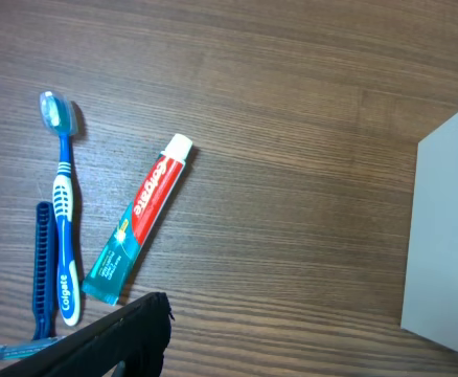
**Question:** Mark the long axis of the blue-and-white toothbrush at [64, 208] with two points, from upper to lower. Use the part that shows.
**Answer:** [60, 92] and [68, 326]

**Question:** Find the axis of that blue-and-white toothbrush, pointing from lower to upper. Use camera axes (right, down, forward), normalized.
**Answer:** (-0.12, -0.97, 0.23)

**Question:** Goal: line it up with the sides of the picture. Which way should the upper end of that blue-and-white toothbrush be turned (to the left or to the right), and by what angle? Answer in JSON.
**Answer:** {"turn": "right", "degrees": 2}

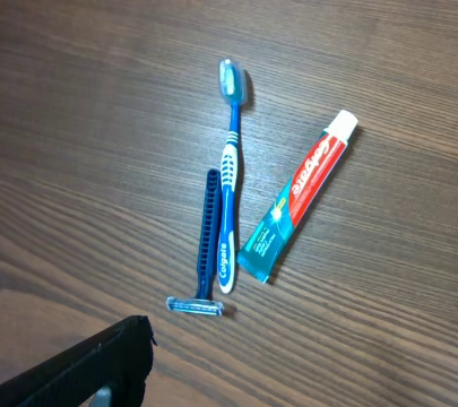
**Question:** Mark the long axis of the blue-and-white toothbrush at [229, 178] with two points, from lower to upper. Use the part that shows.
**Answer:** [223, 292] and [237, 60]

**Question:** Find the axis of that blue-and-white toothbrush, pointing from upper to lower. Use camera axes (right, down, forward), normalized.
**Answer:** (-0.06, 0.99, -0.14)

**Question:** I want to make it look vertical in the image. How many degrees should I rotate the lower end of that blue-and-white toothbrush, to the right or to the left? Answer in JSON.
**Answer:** {"turn": "right", "degrees": 3}

